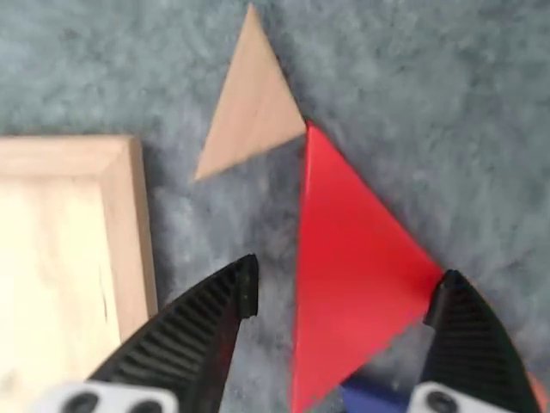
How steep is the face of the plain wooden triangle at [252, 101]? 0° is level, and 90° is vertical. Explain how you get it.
Normal (right, down, forward): (-0.06, 0.29, -0.96)
Up: (0.00, 0.26, -0.96)
Result: 3°.
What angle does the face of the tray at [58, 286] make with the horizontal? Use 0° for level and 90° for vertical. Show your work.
Normal (right, down, forward): (0.00, 0.28, -0.96)
Up: (0.00, 0.26, -0.96)
Result: 1°.
